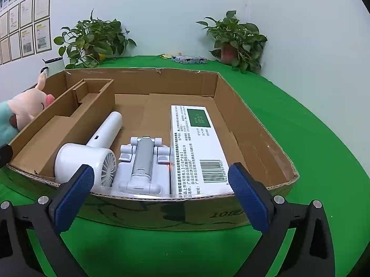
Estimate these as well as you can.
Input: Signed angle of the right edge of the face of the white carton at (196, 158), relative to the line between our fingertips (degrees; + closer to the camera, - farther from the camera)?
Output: 0
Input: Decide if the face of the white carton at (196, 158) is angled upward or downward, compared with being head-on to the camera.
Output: up
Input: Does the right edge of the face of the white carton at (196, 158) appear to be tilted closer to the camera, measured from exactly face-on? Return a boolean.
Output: false
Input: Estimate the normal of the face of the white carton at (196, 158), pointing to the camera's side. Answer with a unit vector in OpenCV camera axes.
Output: (0.10, -0.77, -0.63)
